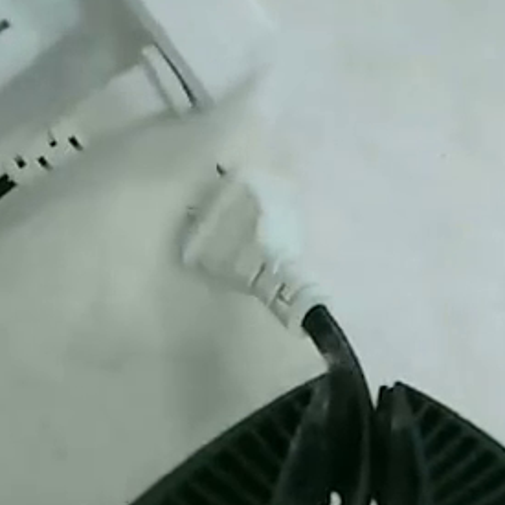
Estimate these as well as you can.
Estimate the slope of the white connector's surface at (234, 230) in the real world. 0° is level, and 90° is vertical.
2°

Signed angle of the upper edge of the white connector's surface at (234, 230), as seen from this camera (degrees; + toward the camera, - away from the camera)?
-25

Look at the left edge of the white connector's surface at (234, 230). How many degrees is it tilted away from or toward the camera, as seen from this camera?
away by 11°

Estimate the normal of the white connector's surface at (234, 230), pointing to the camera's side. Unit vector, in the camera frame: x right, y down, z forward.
x=-0.16, y=-0.39, z=-0.91

